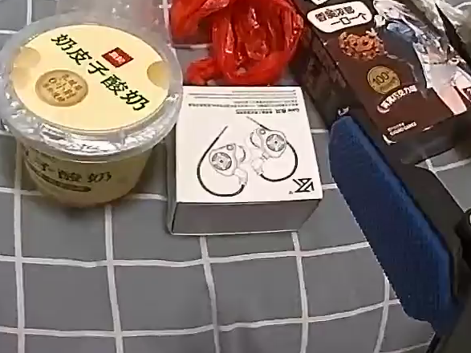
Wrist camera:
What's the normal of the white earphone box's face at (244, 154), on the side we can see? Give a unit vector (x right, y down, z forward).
[0.17, -0.48, -0.86]
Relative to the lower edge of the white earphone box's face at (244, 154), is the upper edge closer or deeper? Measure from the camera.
deeper
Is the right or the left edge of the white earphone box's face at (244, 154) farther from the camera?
the right edge
